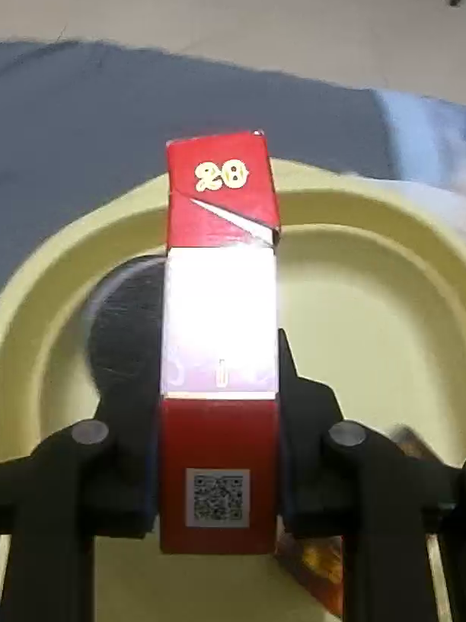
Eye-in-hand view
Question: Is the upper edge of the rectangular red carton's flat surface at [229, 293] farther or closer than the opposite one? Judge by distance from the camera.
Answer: Farther

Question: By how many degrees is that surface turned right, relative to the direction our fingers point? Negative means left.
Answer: -5

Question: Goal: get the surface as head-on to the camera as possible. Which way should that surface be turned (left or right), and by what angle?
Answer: Turn it right by 1°

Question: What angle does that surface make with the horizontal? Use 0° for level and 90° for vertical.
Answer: 11°

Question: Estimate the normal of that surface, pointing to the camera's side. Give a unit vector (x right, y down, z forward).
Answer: [-0.01, -0.19, -0.98]

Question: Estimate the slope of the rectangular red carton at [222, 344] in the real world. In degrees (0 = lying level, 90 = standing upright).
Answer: 9°

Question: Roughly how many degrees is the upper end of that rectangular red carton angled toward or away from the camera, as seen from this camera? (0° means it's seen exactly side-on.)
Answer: Away from the camera by 5°

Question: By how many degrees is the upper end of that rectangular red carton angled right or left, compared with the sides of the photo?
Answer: 0°

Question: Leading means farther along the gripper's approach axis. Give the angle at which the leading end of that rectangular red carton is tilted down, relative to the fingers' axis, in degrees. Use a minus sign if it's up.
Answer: -57

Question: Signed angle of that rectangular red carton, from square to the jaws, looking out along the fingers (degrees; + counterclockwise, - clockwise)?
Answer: -1

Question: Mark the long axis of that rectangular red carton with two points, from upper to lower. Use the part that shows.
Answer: [222, 131] and [219, 555]

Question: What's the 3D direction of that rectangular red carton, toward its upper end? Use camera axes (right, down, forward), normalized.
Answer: [0.00, -0.99, 0.15]

